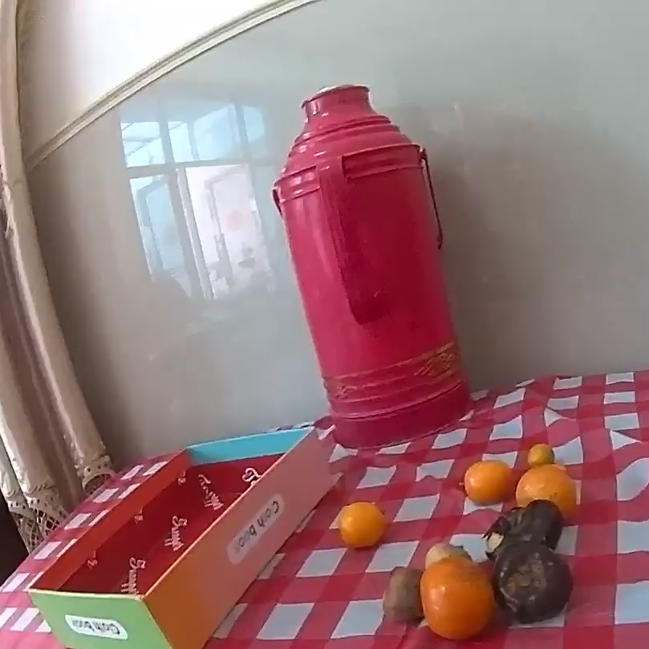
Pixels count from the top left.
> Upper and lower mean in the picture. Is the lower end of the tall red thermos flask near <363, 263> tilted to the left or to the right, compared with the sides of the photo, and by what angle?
to the right by 11°
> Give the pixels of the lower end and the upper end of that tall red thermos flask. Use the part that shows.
<403, 440> and <334, 87>
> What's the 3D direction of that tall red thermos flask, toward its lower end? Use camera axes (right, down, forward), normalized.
[0.25, 0.96, 0.12]
